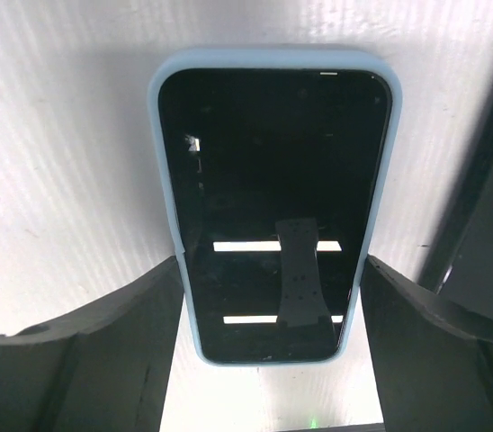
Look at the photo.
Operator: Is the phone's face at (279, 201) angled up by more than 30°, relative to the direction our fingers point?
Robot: No.
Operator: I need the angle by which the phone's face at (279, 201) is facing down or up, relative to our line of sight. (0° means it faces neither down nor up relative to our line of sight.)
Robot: 32° down.
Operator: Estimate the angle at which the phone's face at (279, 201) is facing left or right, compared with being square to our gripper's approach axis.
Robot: 4° right.
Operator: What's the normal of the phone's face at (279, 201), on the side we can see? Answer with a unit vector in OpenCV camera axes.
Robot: (-0.01, 0.56, -0.83)
